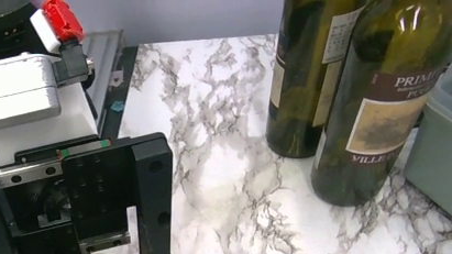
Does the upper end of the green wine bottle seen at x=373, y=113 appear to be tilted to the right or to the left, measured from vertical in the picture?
right
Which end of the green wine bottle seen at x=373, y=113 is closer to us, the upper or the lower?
upper
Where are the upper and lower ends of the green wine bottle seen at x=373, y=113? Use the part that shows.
x=414, y=0 and x=341, y=206
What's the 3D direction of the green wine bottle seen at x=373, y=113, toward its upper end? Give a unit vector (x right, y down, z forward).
(-0.02, -0.77, -0.64)
